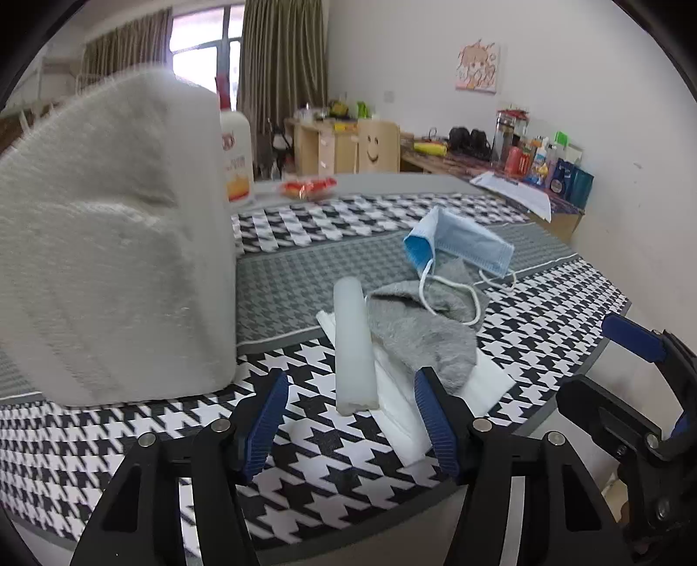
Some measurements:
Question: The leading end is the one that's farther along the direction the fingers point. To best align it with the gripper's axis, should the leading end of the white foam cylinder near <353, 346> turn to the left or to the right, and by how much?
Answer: Turn it to the right by 4°

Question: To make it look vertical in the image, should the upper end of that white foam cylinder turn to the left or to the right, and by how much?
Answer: Turn it to the right by 5°

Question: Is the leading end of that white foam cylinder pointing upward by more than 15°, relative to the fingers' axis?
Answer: Yes

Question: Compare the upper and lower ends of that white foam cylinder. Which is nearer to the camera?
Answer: The lower end

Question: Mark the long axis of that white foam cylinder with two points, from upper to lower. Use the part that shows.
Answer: <347, 277> and <360, 414>

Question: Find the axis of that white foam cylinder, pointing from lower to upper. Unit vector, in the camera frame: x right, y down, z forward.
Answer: x=-0.06, y=-0.63, z=0.77

